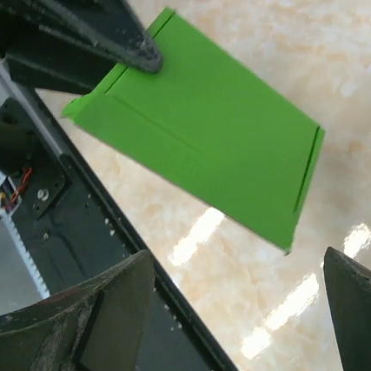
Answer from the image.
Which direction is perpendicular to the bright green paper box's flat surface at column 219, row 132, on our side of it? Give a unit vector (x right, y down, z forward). [0.36, -0.37, -0.86]
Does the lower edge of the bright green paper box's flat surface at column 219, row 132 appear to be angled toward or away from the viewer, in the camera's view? toward
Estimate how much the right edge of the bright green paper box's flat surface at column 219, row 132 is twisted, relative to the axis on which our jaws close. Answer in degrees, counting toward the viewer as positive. -29
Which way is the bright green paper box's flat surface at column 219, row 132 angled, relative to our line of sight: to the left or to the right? right
